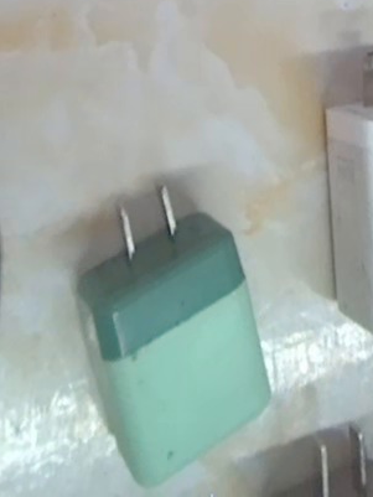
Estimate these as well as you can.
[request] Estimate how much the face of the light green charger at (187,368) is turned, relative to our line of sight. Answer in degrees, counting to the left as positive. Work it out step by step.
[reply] Normal (right, down, forward): x=0.36, y=0.28, z=-0.89
Result: -23
